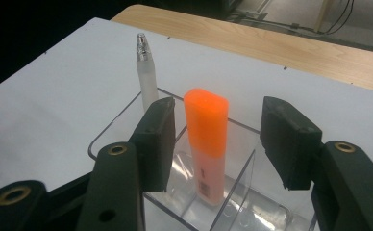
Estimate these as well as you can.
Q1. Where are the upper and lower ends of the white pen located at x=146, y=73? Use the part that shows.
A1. x=140, y=33 and x=152, y=110

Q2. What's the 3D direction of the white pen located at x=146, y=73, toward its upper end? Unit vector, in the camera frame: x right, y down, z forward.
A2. (-0.05, -0.88, -0.47)

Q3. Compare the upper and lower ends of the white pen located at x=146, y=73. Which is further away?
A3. The lower end

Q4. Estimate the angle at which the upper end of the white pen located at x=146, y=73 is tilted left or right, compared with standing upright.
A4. Right by 17 degrees

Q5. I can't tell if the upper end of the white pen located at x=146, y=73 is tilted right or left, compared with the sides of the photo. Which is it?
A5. Left

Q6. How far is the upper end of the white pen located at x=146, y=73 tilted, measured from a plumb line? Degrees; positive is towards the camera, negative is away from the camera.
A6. -22

